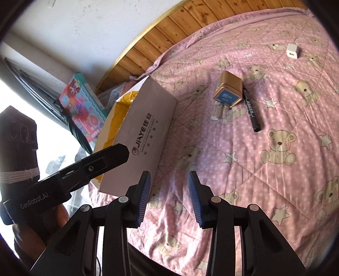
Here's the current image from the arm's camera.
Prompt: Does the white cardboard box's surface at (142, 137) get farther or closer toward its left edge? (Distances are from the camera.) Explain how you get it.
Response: Normal (right, down, forward): [0.70, -0.09, -0.70]
Result: Closer

